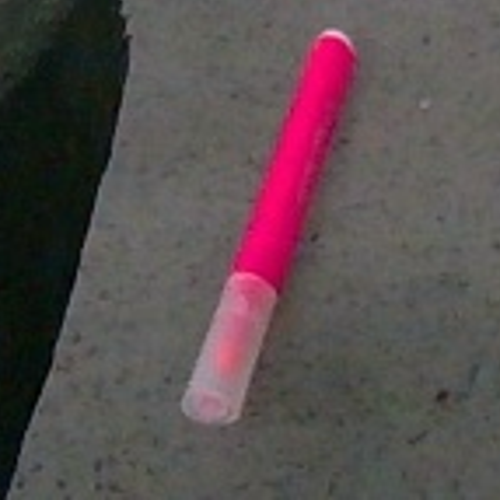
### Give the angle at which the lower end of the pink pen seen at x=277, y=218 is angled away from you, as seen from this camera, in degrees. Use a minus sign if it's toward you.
-38

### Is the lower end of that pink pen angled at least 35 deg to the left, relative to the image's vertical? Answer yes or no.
no

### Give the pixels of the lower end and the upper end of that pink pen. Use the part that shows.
x=203, y=422 and x=344, y=34

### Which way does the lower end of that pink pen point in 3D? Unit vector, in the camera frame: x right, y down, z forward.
x=-0.28, y=0.77, z=-0.58

